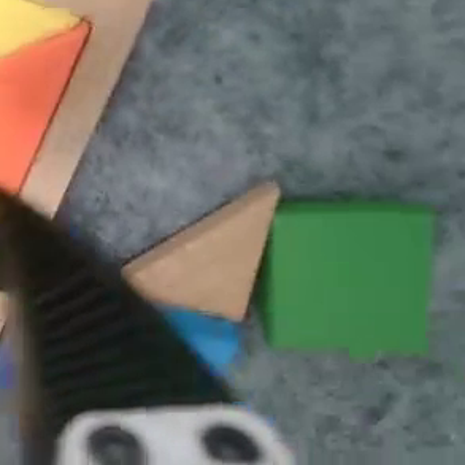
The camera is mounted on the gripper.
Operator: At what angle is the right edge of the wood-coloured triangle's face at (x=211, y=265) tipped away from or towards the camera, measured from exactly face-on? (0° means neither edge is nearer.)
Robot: away from the camera by 20°
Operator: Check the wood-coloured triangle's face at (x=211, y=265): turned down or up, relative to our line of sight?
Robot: down
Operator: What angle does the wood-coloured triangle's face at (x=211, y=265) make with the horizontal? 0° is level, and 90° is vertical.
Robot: 1°
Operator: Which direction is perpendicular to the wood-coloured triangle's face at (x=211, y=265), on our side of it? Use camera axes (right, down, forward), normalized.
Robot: x=0.33, y=0.48, z=-0.82
